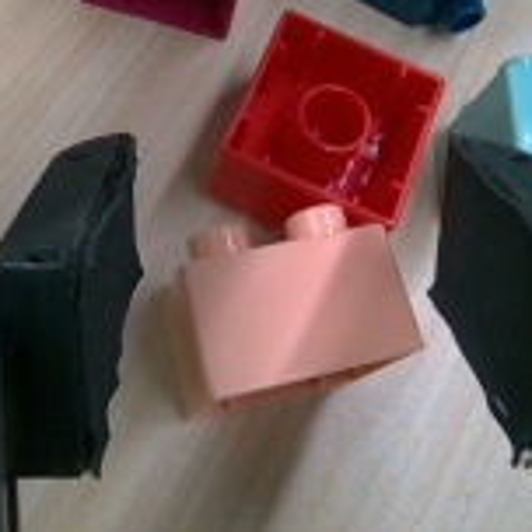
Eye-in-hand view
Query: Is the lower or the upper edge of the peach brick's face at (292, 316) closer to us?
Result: lower
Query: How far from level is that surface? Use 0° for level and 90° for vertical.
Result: 1°
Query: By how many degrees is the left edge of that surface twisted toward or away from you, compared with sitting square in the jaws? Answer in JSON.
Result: {"direction": "toward", "degrees": 8}
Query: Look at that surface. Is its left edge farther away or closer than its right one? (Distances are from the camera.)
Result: closer
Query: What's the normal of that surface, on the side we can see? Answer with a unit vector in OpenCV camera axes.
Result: [0.19, -0.25, -0.95]
